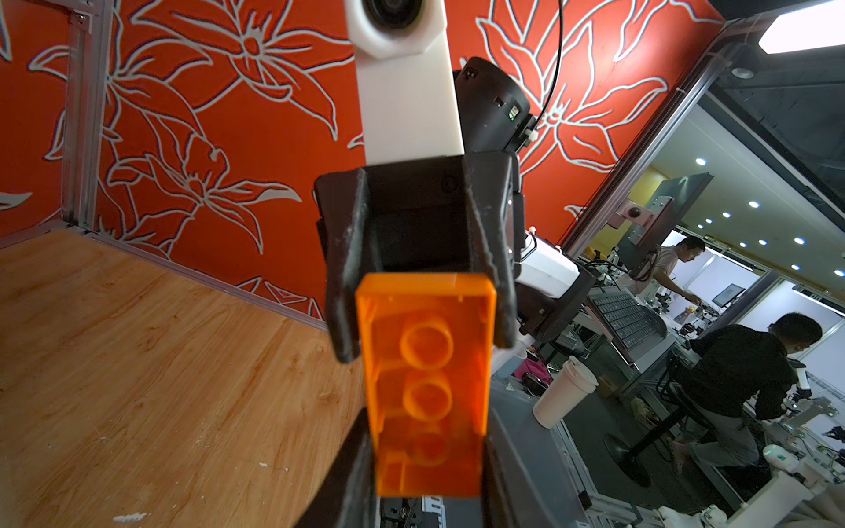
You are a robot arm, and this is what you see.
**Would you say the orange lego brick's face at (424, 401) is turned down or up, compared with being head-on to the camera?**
Down.

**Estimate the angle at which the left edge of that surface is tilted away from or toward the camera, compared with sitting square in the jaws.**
0 degrees.

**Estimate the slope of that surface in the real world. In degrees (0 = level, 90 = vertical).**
80 degrees.

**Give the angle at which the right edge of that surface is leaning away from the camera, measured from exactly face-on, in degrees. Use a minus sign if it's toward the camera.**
0

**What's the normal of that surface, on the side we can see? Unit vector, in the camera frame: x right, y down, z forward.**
(-0.01, 0.25, -0.97)

